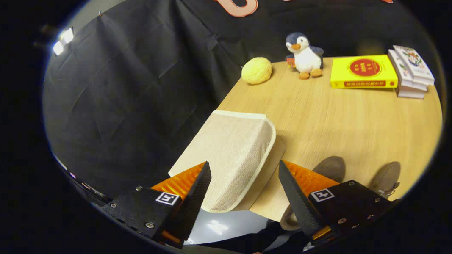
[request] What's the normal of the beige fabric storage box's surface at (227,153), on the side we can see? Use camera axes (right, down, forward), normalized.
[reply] (-0.58, -0.52, -0.62)
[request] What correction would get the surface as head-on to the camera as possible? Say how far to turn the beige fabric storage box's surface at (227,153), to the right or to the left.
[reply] Turn it 39 degrees right
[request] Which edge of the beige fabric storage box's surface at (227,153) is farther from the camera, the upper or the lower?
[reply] Upper
